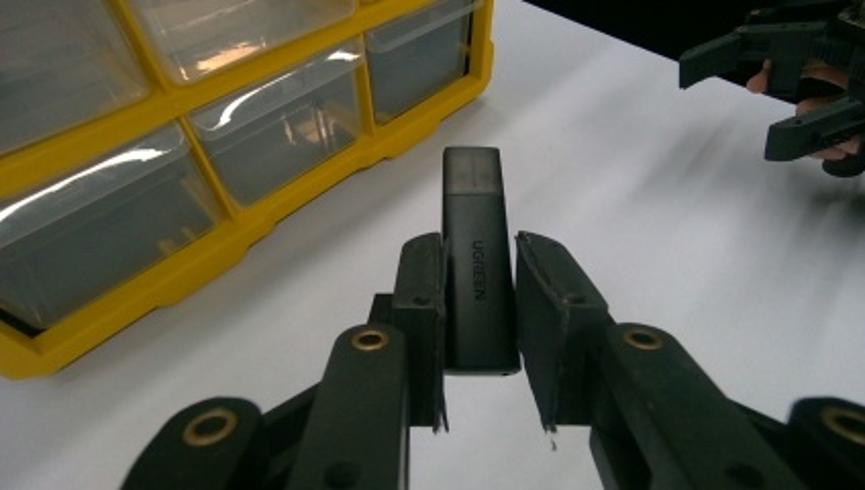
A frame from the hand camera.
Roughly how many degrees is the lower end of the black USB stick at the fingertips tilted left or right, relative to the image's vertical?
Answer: 5° right
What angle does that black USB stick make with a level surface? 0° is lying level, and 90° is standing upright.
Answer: 19°
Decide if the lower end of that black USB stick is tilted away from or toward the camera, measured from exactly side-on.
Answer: toward
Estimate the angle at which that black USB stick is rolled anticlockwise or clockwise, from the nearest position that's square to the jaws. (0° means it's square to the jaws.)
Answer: 3° anticlockwise
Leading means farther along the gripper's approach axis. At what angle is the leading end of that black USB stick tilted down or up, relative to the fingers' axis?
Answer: 54° up
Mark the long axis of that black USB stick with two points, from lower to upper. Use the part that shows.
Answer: (487,373) and (469,146)
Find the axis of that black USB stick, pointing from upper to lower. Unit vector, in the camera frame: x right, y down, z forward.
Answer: [0.04, 0.95, -0.32]
